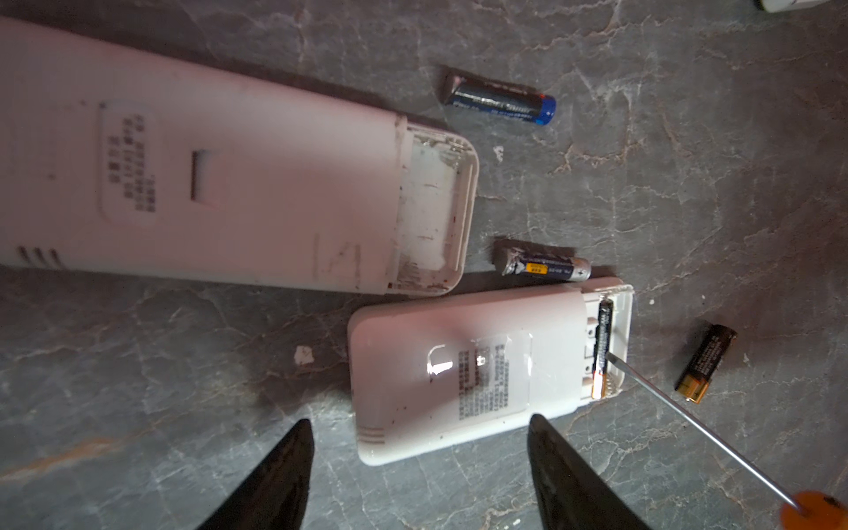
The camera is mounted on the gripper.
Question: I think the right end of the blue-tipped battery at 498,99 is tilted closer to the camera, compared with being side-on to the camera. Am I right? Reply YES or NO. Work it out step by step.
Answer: Ends: right 554,113; left 444,86
Axis, left to right (right, down, forward): x=0.95, y=0.05, z=0.30
Result: NO

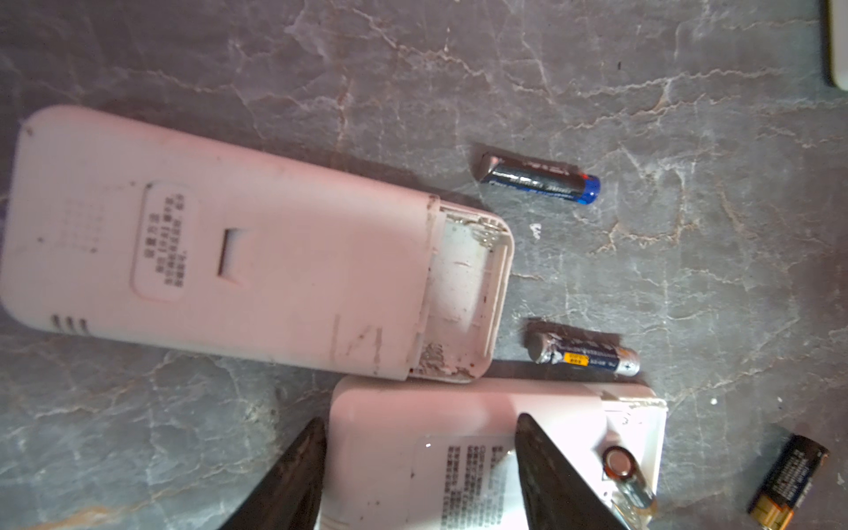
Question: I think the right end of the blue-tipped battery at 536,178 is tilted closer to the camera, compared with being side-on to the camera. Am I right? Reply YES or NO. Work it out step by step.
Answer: Ends: right 599,192; left 479,165
Axis, left to right (right, down, forward): x=0.97, y=0.14, z=0.22
Result: NO

